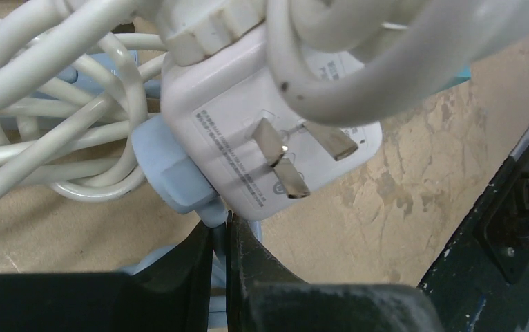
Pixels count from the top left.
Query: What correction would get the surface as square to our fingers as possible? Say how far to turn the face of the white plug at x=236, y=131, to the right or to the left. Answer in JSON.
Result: {"turn": "left", "degrees": 8}
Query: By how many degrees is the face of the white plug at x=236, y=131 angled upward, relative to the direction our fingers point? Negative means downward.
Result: 26
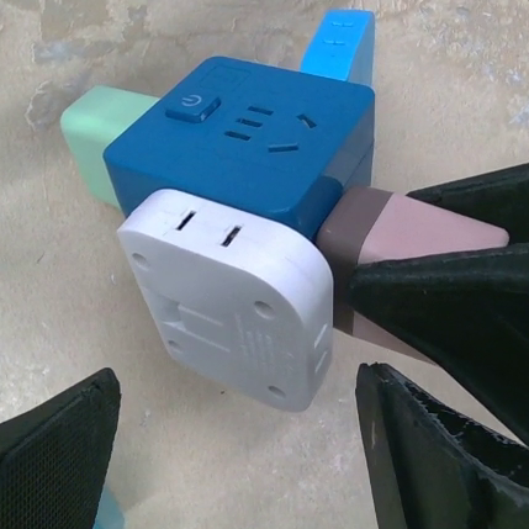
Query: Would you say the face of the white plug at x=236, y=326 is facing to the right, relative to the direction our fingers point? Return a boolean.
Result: false
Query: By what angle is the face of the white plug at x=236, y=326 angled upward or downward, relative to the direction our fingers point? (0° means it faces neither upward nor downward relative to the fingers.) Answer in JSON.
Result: {"direction": "down", "degrees": 2}
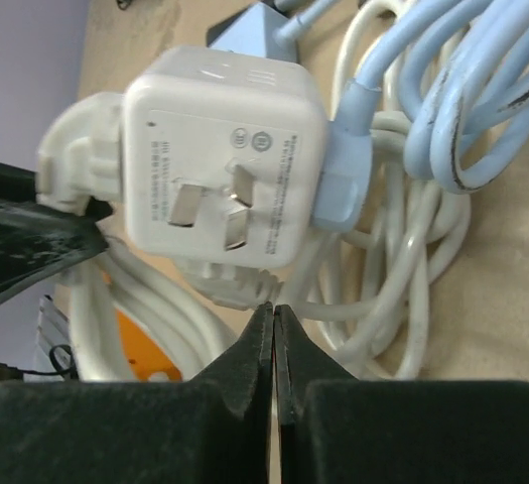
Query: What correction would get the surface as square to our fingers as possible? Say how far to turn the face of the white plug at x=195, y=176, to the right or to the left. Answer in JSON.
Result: {"turn": "left", "degrees": 1}
